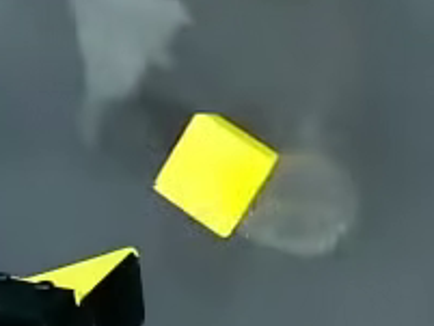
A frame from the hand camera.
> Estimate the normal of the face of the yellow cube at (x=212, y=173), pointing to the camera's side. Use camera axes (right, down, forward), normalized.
(-0.15, 0.06, -0.99)
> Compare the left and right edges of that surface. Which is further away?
The left edge.
